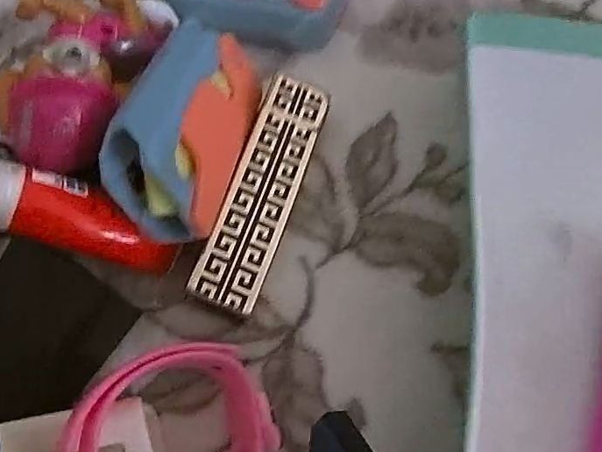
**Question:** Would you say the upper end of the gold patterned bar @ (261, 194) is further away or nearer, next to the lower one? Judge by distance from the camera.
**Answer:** Further away

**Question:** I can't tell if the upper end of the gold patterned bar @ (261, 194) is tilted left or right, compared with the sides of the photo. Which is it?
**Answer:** Right

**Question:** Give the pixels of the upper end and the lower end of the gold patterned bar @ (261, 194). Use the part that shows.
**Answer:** (304, 82) and (216, 307)

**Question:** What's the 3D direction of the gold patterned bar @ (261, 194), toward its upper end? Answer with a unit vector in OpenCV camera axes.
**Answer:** [0.32, -0.87, 0.37]

